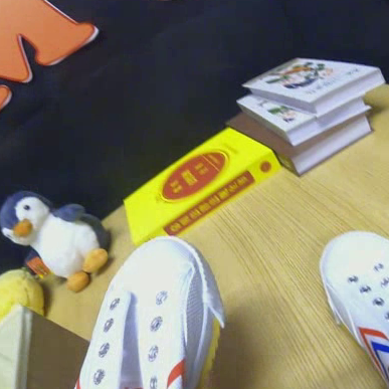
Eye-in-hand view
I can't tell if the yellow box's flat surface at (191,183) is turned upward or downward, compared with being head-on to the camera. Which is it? up
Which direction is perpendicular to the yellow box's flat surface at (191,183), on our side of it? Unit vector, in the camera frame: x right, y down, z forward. (-0.54, -0.69, -0.48)
